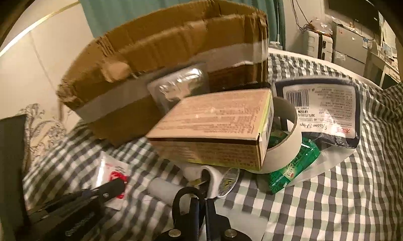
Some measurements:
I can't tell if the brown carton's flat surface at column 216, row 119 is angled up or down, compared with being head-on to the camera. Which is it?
Up.
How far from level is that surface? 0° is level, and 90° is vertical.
12°.
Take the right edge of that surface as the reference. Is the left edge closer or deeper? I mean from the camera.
Deeper.
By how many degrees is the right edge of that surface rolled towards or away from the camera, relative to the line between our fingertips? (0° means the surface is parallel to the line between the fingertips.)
21° towards the camera.
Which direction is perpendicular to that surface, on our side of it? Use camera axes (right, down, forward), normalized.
(-0.36, -0.80, -0.48)
